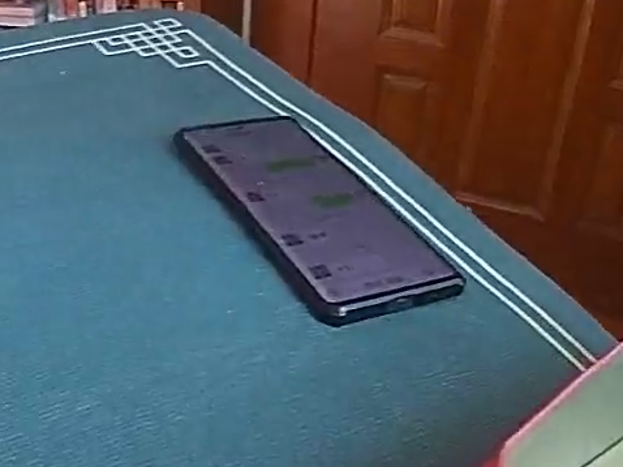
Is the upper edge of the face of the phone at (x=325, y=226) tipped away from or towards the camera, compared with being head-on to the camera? away
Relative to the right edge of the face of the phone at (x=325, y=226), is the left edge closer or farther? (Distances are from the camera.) closer
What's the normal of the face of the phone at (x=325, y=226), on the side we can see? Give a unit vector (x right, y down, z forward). x=0.16, y=-0.82, z=-0.55
